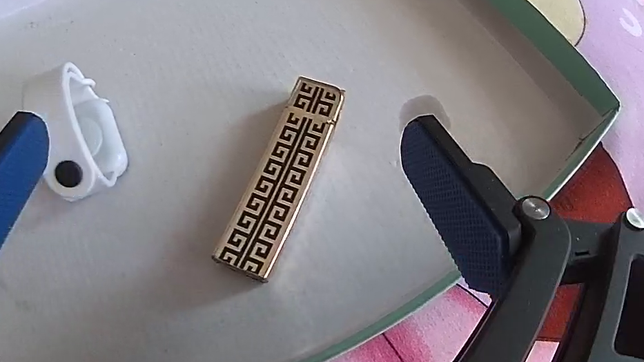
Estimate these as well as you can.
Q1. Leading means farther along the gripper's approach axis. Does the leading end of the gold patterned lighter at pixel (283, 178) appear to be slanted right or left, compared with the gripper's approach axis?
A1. right

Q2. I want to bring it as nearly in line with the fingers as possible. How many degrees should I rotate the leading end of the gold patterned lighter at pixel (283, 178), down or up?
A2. turn it 35° down

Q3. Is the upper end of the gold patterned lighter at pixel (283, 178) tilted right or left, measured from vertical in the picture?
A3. right

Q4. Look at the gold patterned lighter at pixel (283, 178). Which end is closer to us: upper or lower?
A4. lower

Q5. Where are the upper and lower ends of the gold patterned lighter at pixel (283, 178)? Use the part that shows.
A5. (322, 81) and (239, 273)

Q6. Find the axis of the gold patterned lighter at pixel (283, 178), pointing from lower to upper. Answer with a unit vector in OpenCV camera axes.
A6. (0.32, -0.90, 0.31)

